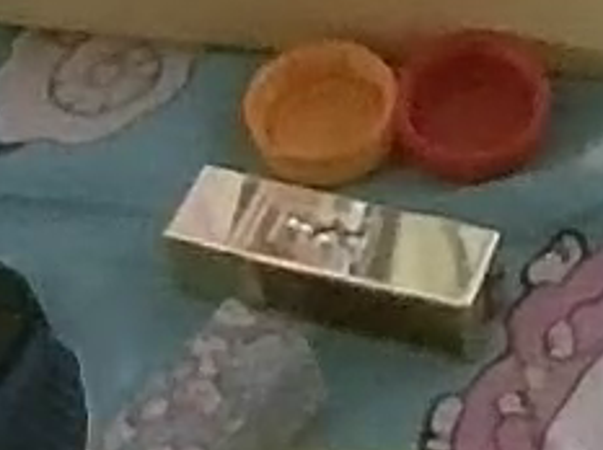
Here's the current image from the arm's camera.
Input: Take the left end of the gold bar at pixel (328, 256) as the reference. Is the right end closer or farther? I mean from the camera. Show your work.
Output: Ends: right (491, 300); left (166, 208)
Axis, left to right (right, down, forward): [0.90, 0.25, -0.37]
Result: Closer.
